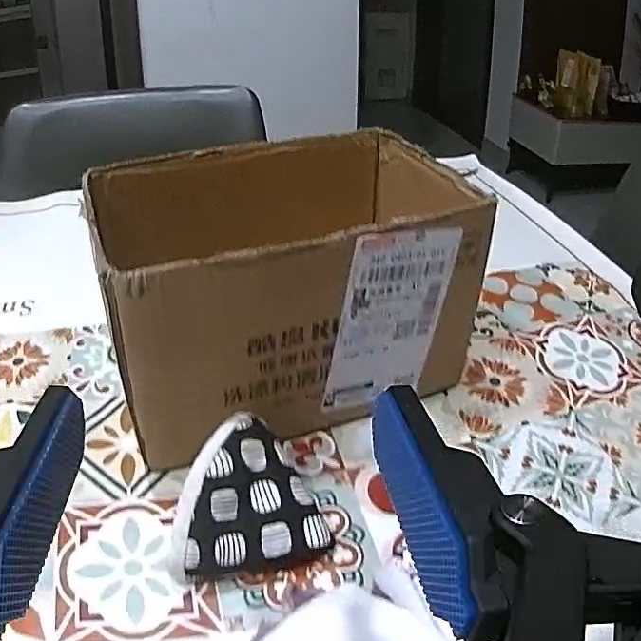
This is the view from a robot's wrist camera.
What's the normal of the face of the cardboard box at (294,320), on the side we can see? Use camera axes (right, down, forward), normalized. (0.41, 0.57, -0.71)
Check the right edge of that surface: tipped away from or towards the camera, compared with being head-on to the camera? away from the camera
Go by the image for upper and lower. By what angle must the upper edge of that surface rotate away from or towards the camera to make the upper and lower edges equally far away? turn it 38° away from the camera
